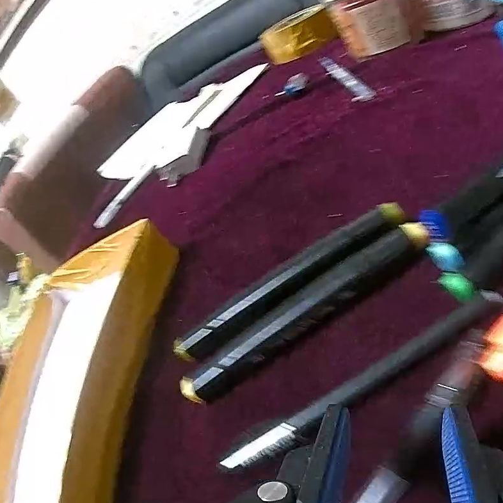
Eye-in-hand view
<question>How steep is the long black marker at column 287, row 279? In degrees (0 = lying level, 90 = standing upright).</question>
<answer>1 degree</answer>
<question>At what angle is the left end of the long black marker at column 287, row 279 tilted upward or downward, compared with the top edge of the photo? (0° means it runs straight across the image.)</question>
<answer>downward by 35 degrees</answer>
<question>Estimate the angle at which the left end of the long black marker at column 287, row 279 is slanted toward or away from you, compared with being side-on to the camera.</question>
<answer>away from me by 15 degrees</answer>
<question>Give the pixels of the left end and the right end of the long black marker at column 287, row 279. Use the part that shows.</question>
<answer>column 179, row 358 and column 400, row 205</answer>
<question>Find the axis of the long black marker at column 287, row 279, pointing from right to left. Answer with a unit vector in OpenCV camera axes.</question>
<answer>(-0.79, 0.56, 0.26)</answer>
